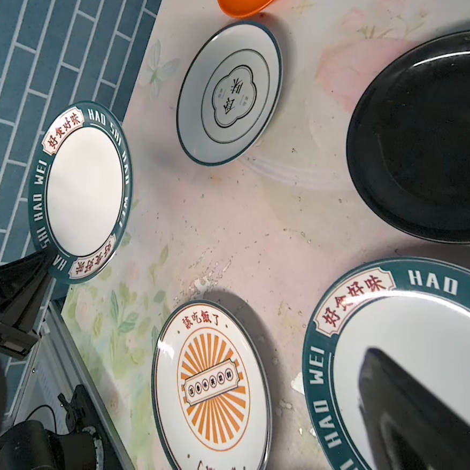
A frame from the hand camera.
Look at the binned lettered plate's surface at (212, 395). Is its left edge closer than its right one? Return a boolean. false
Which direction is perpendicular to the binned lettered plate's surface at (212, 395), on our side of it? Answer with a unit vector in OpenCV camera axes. (-0.64, -0.09, -0.76)
